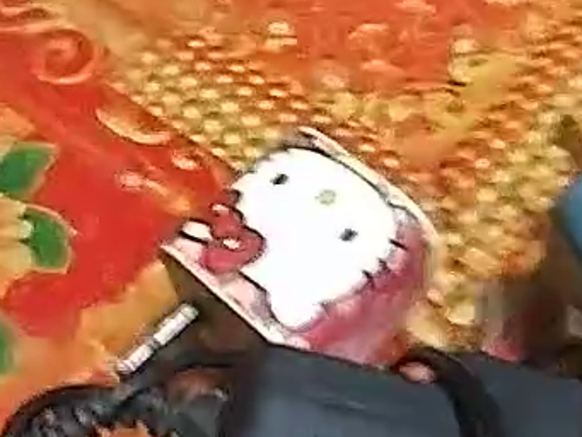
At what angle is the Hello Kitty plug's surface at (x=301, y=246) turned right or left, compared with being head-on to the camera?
4° left

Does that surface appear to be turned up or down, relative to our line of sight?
up

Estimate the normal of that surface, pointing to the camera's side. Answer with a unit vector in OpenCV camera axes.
x=-0.07, y=-0.51, z=-0.86

